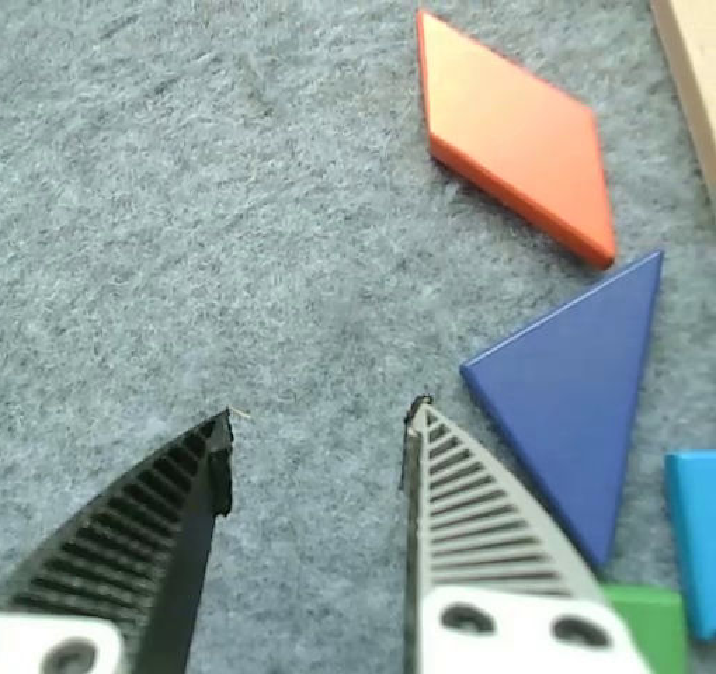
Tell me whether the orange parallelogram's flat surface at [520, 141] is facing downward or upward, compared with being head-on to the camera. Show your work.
Normal (right, down, forward): x=-0.09, y=-0.20, z=-0.98
Result: upward
